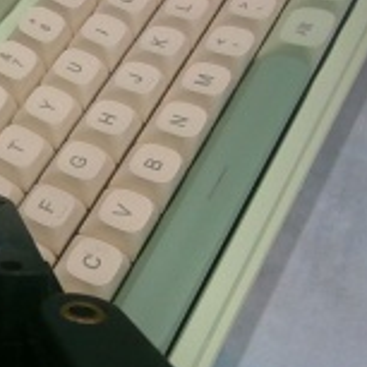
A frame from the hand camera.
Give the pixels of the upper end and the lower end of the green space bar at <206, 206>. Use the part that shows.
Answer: <288, 52> and <137, 337>
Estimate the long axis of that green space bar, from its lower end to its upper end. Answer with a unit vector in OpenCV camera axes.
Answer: (0.35, -0.71, 0.61)
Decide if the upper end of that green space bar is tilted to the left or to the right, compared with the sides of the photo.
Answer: Right.
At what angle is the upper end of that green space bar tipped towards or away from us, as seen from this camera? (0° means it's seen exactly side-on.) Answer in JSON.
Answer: {"direction": "away", "degrees": 39}
